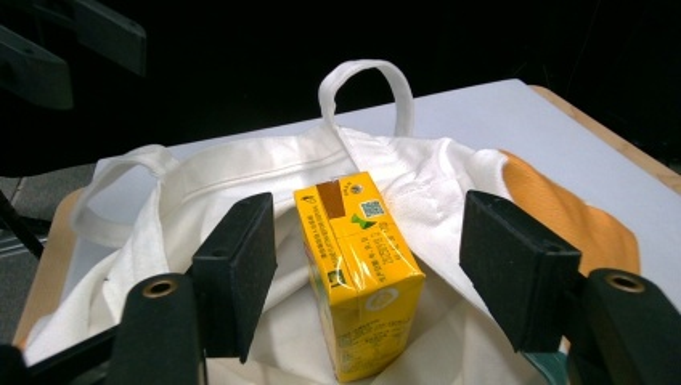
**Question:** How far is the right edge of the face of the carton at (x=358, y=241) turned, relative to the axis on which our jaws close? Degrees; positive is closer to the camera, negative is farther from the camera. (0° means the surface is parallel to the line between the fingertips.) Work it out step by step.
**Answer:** Normal (right, down, forward): [-0.06, -0.68, -0.73]
Line between the fingertips: [1.00, 0.01, 0.01]
Result: 4

